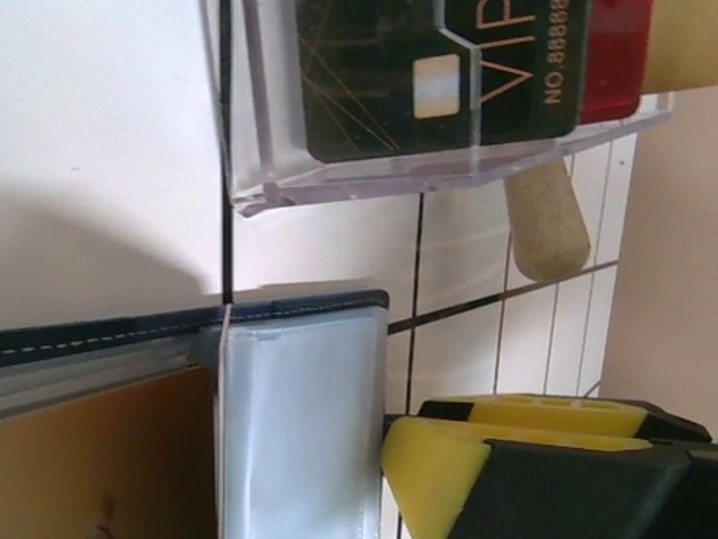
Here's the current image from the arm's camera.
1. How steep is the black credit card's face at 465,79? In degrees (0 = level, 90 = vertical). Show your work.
Normal (right, down, forward): (-0.08, 0.26, -0.96)
Up: (0.88, 0.06, -0.47)
Result: 66°
